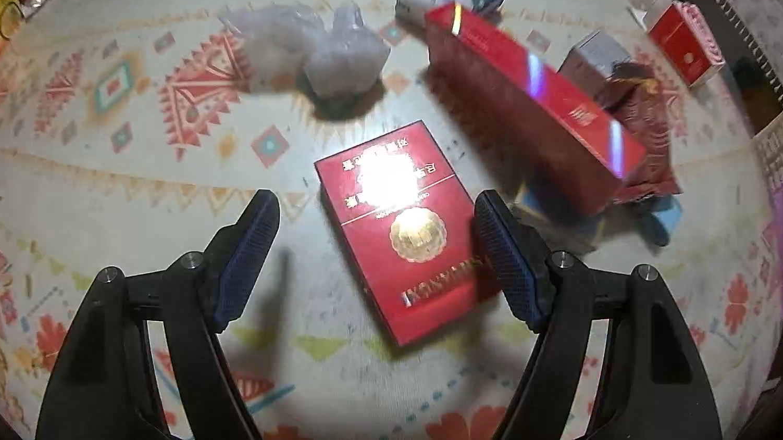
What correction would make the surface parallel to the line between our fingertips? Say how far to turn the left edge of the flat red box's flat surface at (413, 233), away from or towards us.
turn it 1° towards us

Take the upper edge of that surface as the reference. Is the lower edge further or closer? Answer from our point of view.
closer

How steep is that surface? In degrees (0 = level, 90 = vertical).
2°

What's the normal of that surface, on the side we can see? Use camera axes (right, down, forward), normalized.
(0.04, -0.26, -0.97)

